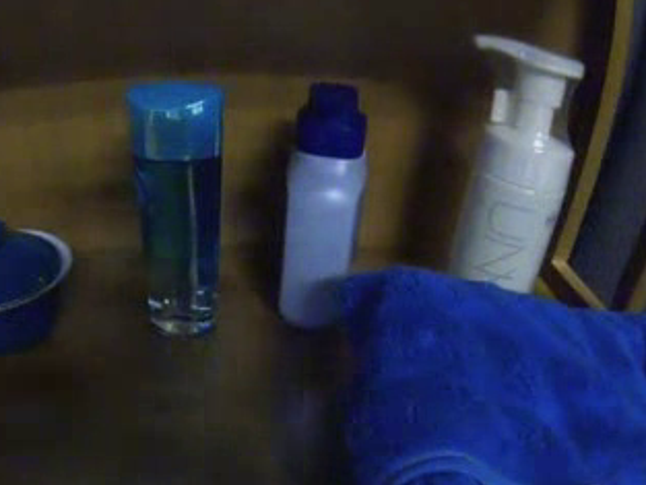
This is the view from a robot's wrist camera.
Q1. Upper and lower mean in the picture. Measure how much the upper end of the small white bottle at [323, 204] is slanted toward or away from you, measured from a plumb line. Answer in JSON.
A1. {"direction": "away", "degrees": 2}

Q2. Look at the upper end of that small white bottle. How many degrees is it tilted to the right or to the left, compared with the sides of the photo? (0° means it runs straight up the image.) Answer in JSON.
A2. {"direction": "right", "degrees": 7}

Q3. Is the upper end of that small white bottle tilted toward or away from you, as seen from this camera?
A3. Toward

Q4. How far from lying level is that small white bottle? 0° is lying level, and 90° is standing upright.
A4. 88°

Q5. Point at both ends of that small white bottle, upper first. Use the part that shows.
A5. [337, 83] and [305, 327]

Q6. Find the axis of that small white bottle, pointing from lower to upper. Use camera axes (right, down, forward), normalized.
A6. (0.13, -0.89, -0.44)

